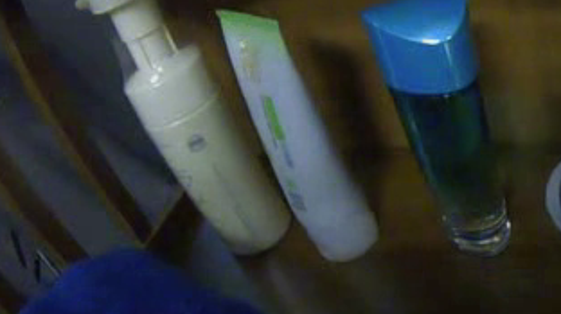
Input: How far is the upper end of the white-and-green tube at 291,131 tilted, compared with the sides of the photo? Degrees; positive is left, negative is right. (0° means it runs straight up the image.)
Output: 24
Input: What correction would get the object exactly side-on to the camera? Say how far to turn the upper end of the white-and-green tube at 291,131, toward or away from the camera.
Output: Turn it away from the camera by 27 degrees.
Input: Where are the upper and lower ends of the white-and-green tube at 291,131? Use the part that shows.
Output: 242,3 and 353,257
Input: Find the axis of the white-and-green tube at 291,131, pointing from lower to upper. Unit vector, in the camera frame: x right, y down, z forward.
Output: x=-0.37, y=-0.81, z=-0.46
